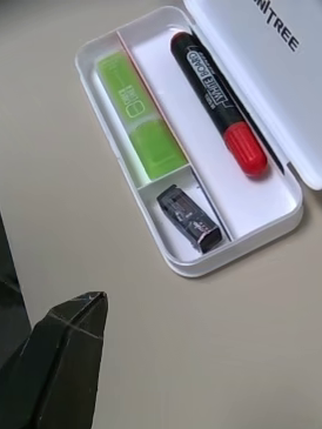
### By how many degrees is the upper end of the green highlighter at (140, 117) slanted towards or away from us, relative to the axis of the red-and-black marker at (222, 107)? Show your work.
Ends: upper (108, 56); lower (169, 173)
Axis, lower to upper (right, down, forward): [-0.37, -0.76, 0.53]
Other ends: upper (180, 32); lower (260, 175)
Other axis, lower to upper: [-0.34, -0.79, 0.52]
Result: 1° away

